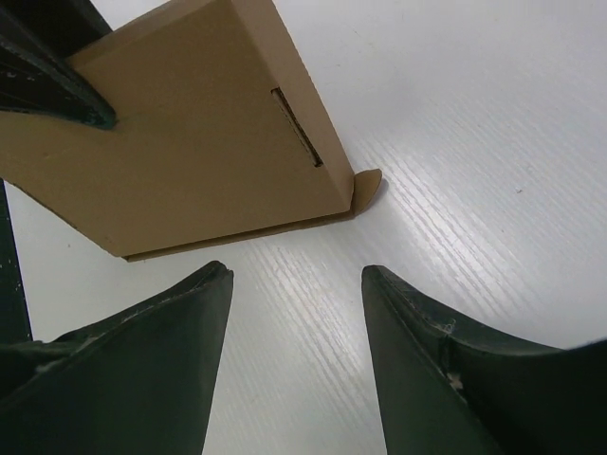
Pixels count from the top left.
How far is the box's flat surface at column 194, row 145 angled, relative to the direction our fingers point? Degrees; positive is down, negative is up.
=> 4
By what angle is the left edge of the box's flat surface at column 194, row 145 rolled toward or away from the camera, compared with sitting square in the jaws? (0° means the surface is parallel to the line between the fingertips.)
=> away by 7°
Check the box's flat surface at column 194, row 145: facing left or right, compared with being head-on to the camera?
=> left
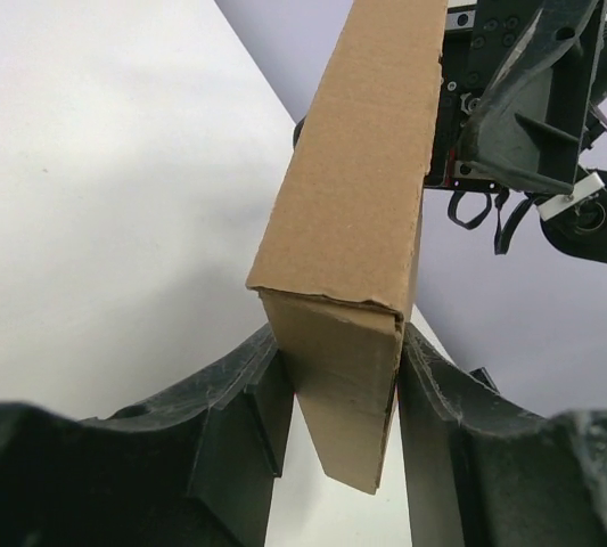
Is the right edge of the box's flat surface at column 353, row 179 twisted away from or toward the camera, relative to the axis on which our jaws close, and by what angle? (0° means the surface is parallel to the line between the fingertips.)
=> toward by 2°
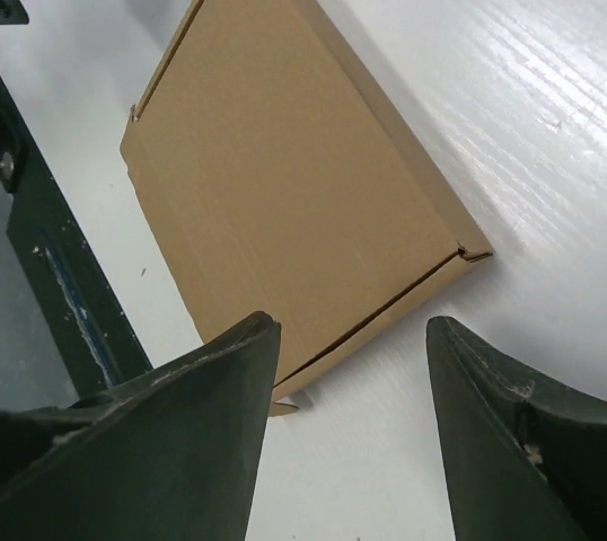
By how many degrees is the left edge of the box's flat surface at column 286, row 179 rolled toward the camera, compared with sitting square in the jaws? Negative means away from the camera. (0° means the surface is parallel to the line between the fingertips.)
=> -34
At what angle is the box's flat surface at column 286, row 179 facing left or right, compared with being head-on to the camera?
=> left by 43°
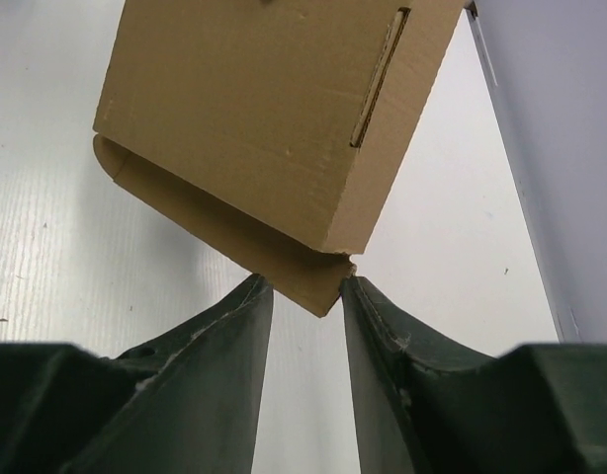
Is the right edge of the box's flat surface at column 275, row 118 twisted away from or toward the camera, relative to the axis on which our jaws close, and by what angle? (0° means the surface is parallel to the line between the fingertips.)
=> toward by 36°
